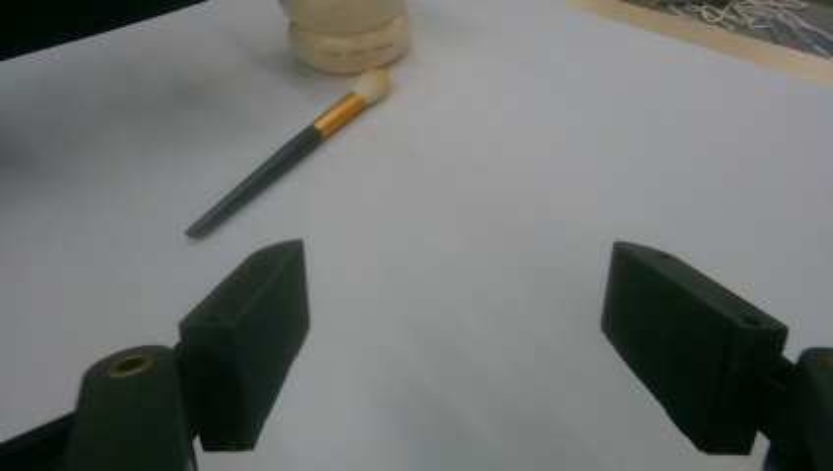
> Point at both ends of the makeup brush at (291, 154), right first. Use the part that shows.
(388, 74) and (189, 238)
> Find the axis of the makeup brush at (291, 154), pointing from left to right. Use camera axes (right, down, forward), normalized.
(0.55, -0.67, 0.50)
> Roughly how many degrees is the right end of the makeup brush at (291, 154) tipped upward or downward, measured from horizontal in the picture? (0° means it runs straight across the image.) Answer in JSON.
{"direction": "up", "degrees": 40}
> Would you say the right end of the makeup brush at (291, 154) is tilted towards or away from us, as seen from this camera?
Away.
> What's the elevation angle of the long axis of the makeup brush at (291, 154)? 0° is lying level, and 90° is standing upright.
2°.
